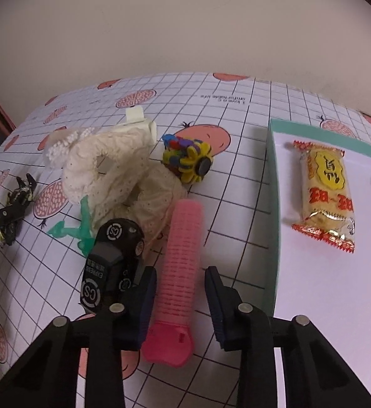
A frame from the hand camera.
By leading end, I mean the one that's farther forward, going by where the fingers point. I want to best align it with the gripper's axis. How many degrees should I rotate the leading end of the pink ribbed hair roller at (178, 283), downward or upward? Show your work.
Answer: Ends: upper (191, 199); lower (164, 365)
Axis, lower to upper (right, down, forward): (0.14, -0.87, 0.48)
Fingers: (-0.04, -0.17, 0.99)
Result: turn it 52° down
